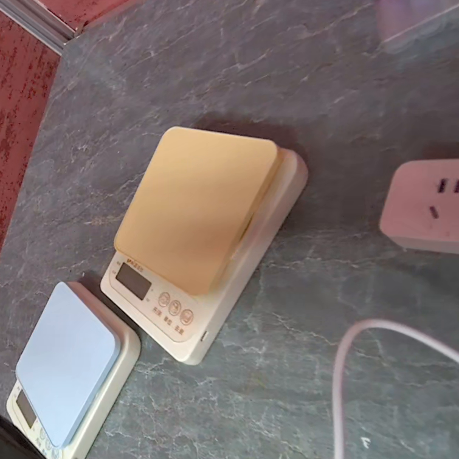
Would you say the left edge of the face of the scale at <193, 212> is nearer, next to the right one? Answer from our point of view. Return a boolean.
false
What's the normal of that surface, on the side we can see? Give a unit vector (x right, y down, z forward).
(-0.52, -0.33, -0.79)
